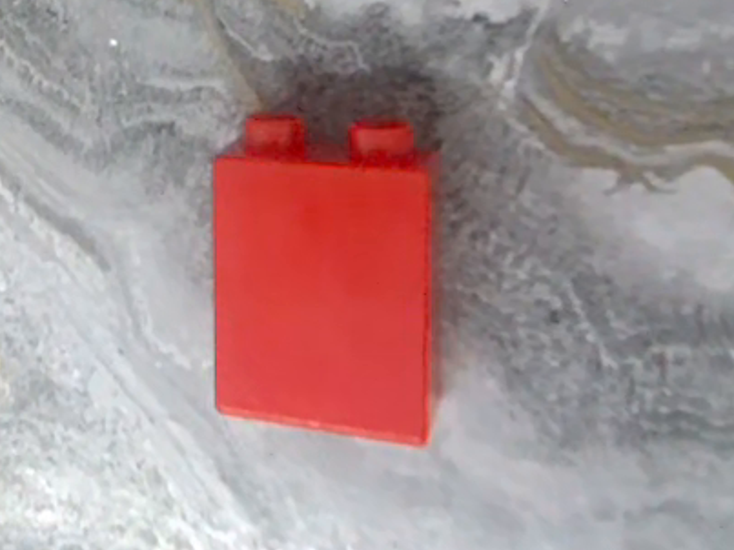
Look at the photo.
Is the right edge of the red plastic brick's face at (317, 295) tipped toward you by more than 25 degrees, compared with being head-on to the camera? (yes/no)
no
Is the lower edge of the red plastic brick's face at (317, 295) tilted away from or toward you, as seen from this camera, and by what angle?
away by 18 degrees
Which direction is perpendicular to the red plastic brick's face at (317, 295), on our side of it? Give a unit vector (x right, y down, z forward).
(-0.19, 0.28, -0.94)
